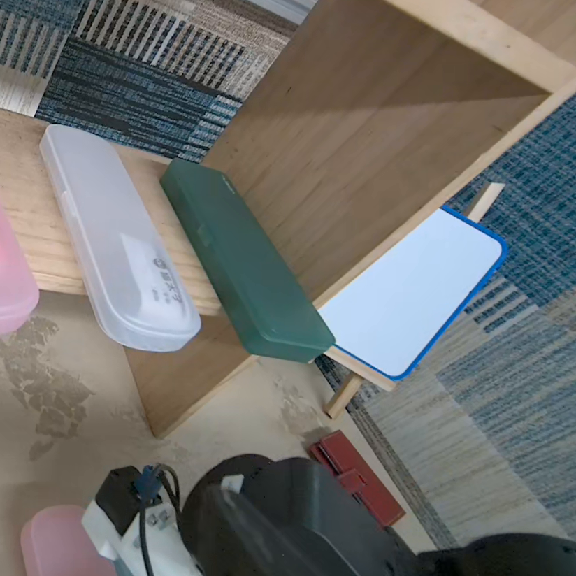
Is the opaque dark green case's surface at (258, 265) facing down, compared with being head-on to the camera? Nope
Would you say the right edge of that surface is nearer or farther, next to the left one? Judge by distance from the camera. Farther
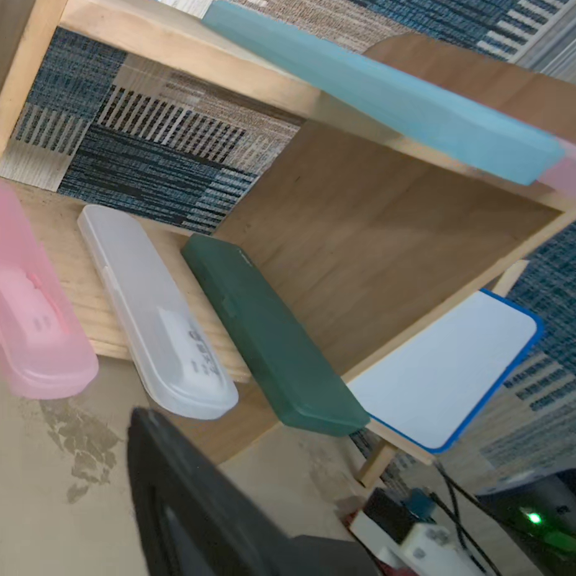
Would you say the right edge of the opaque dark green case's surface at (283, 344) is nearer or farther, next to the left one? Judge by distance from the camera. Farther
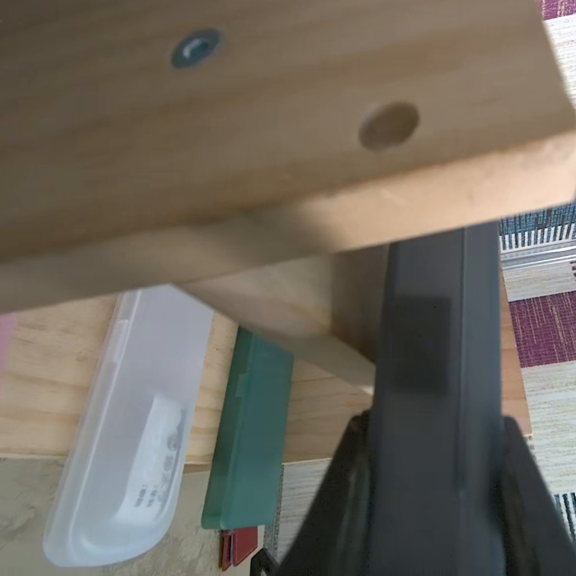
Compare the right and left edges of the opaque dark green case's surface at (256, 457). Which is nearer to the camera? The left edge
